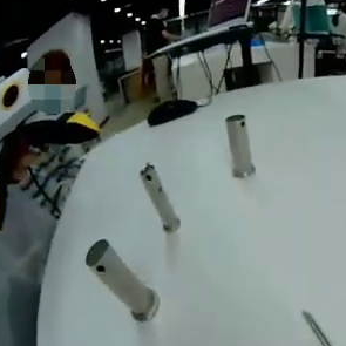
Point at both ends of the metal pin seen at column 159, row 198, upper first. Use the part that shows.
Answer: column 145, row 165 and column 175, row 230
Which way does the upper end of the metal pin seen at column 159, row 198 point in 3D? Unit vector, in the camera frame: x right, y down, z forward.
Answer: (-0.35, -0.81, -0.46)
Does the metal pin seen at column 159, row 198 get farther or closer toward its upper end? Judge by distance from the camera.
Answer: Closer.
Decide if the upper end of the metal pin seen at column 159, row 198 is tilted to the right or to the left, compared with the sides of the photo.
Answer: Left.
